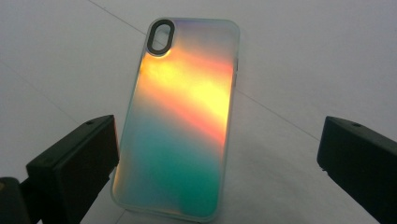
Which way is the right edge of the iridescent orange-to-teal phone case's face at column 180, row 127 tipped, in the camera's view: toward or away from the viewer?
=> Toward
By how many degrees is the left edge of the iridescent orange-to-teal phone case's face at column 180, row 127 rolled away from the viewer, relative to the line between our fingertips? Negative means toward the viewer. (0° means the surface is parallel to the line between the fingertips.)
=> 5
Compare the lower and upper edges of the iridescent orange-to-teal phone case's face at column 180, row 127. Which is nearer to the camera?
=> Lower
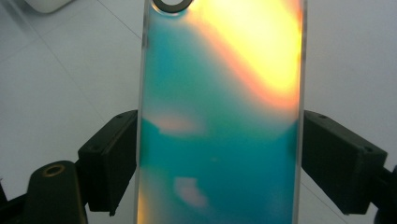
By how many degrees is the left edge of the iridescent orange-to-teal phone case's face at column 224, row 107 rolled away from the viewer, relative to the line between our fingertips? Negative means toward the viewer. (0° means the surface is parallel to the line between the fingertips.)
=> 2
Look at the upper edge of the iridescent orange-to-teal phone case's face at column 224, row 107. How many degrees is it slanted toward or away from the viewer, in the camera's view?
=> 0 deg
